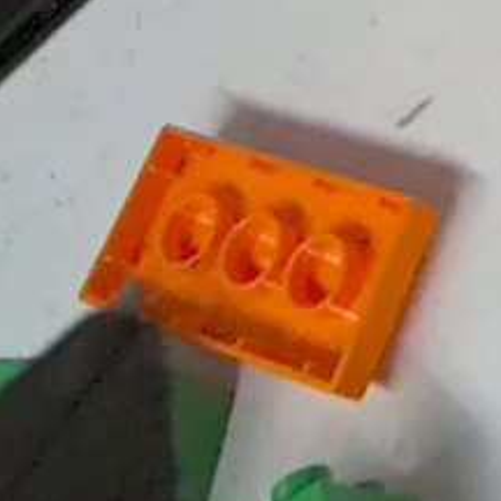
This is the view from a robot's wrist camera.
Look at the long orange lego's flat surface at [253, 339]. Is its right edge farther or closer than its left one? Closer.
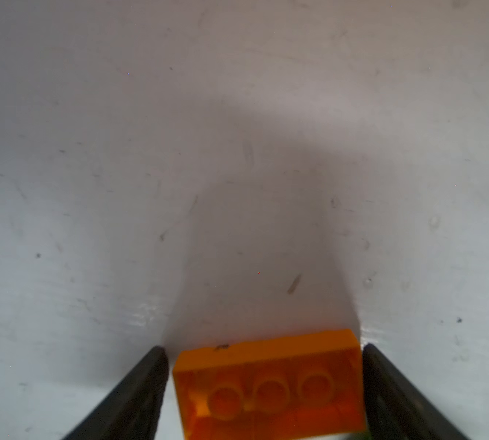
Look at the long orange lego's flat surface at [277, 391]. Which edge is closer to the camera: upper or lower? The upper edge.
